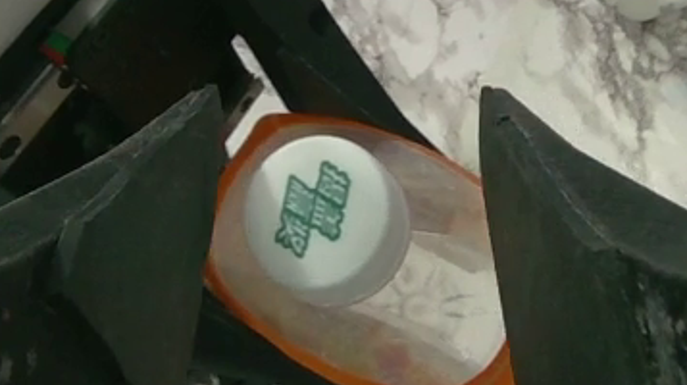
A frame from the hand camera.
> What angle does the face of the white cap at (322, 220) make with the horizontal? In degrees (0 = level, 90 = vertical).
20°
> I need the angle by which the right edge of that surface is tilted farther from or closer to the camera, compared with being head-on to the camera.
closer by 17°
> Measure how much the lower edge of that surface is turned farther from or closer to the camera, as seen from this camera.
closer by 1°
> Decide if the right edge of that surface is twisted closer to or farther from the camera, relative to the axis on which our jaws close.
closer
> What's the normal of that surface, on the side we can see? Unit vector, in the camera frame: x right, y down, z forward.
(-0.27, -0.05, -0.96)
